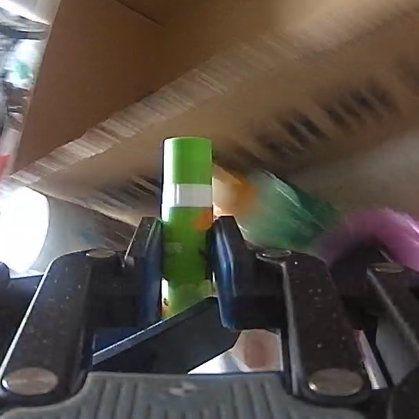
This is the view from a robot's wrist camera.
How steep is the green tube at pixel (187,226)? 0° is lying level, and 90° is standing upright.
11°.
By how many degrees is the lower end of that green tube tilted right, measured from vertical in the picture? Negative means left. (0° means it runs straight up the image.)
-2
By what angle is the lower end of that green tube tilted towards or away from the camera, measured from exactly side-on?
3° towards the camera.
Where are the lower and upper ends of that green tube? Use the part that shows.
(183,315) and (191,137)
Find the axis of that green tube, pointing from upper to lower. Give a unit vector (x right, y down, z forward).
[-0.03, 1.00, -0.08]
